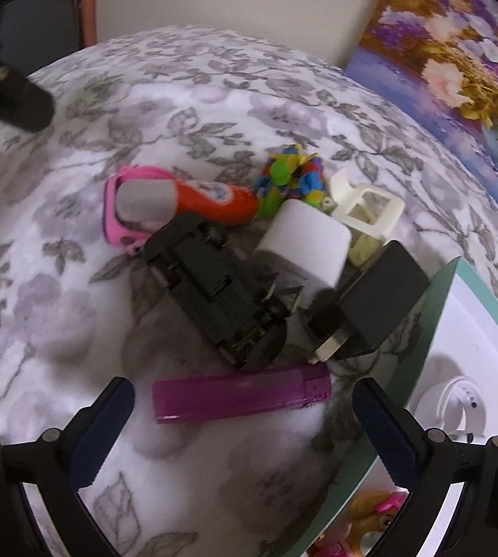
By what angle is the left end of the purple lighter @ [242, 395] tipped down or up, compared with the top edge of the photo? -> Down by 8°.
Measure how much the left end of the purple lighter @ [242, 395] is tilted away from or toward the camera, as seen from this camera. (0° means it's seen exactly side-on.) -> Toward the camera by 6°.
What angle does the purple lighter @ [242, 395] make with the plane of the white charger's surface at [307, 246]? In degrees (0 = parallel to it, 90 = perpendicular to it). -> 4°.
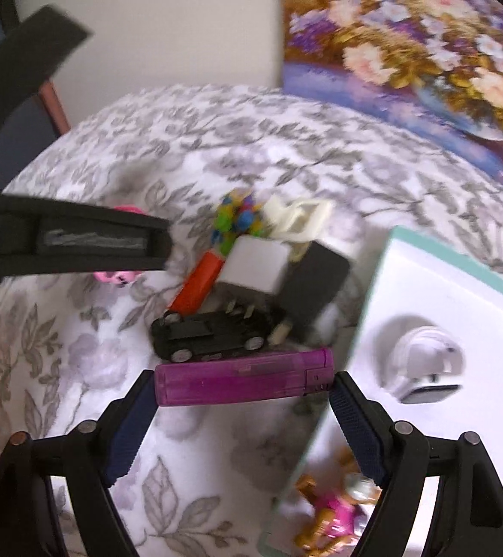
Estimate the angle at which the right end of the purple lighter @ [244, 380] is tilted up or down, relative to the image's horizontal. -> Up by 6°.
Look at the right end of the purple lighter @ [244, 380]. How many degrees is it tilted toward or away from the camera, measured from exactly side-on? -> 0°.
